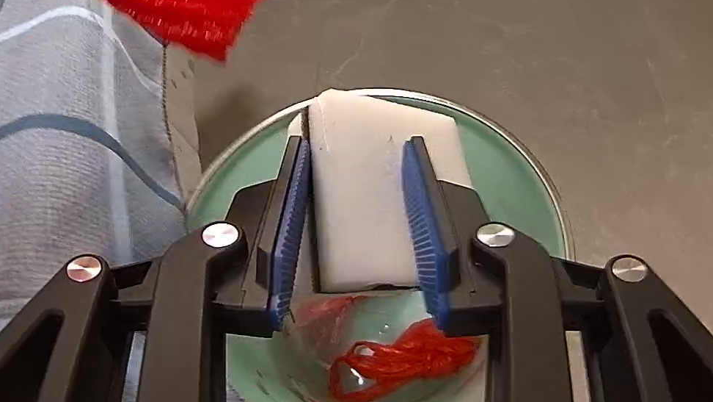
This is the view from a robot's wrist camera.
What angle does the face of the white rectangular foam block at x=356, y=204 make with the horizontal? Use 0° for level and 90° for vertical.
27°
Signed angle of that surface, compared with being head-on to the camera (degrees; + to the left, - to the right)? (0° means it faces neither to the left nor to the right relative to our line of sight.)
-19
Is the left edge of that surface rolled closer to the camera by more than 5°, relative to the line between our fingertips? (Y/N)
Y
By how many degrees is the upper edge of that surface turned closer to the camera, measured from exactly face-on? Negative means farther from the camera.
-21
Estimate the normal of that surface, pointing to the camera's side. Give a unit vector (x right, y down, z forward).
[0.31, -0.34, -0.89]
